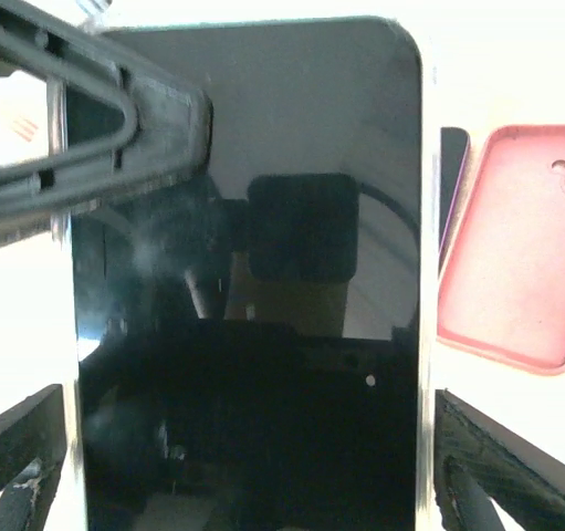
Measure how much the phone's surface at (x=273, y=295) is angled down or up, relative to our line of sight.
down by 7 degrees

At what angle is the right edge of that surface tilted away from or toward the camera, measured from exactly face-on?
toward by 3 degrees

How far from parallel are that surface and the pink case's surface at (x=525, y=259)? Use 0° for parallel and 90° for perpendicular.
35 degrees

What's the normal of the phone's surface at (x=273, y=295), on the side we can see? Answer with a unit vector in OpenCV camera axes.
x=-0.04, y=0.05, z=-1.00

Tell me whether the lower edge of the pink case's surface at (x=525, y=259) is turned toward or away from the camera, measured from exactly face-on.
toward

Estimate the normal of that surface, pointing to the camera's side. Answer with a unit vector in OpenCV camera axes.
x=-0.42, y=-0.37, z=-0.83

